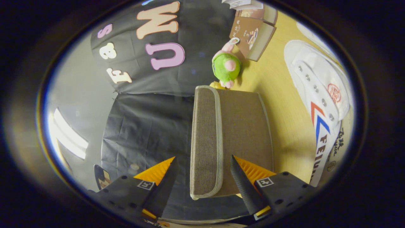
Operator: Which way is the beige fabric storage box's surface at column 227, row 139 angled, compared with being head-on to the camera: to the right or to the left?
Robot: to the right
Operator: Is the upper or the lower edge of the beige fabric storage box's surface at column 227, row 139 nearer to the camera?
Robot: the lower edge
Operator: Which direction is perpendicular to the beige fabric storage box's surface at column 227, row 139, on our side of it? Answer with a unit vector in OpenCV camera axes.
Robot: (0.12, -0.48, -0.87)
